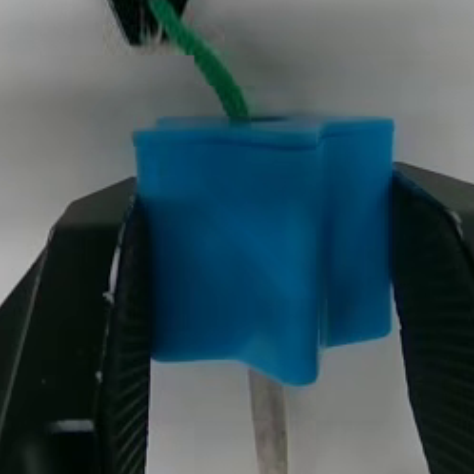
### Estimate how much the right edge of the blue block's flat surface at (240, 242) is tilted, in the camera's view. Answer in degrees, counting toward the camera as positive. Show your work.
Normal (right, down, forward): x=-0.17, y=0.22, z=-0.96
Result: 10

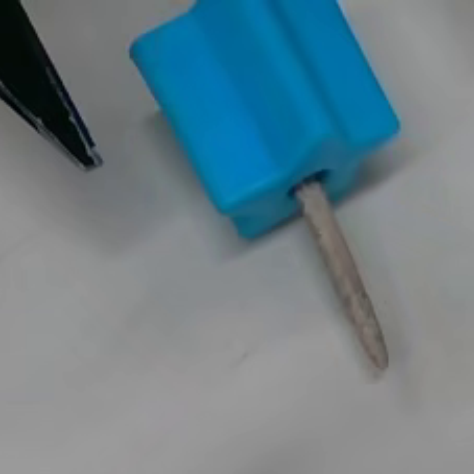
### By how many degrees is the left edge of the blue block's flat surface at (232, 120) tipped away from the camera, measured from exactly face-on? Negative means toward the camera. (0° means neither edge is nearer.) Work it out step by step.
Normal (right, down, forward): x=-0.06, y=-0.26, z=-0.96
Result: 4

